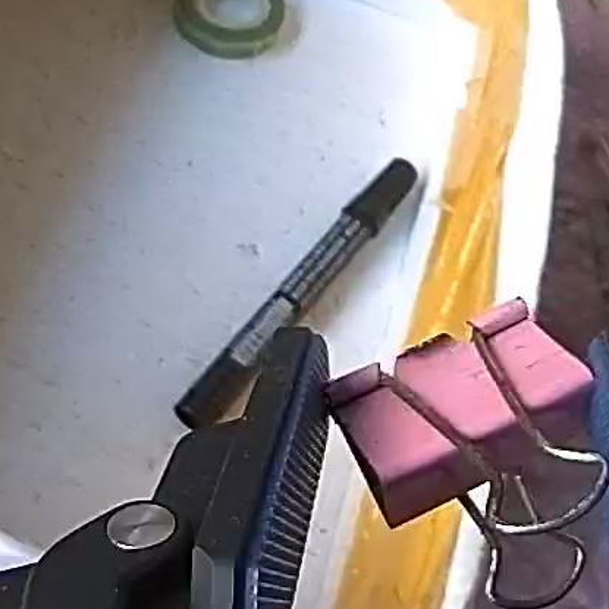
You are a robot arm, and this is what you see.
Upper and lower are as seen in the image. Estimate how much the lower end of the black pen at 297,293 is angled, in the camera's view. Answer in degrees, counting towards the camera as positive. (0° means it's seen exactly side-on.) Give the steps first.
Ends: lower 183,421; upper 411,164
Axis, upper to lower (right, down, forward): x=-0.57, y=0.65, z=-0.50
Result: 31
